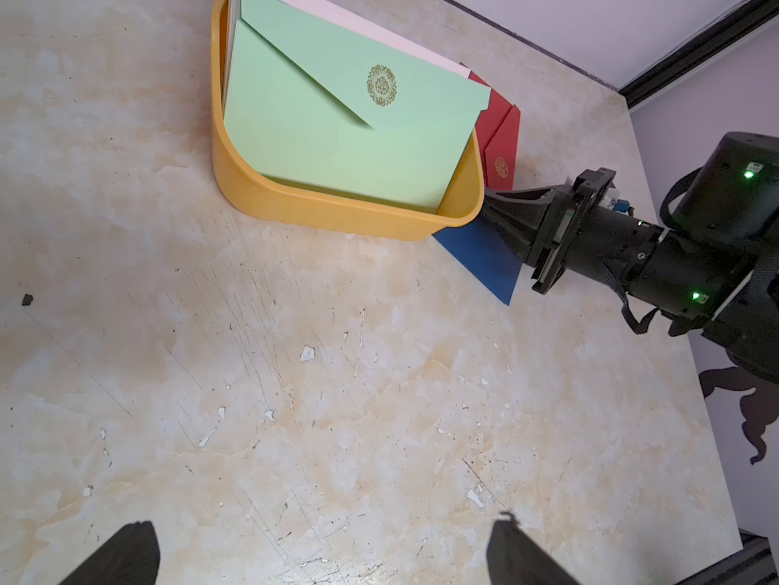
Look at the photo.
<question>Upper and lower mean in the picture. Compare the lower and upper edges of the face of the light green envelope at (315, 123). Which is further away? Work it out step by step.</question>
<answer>Normal (right, down, forward): (0.42, 0.54, -0.72)
Result: lower</answer>
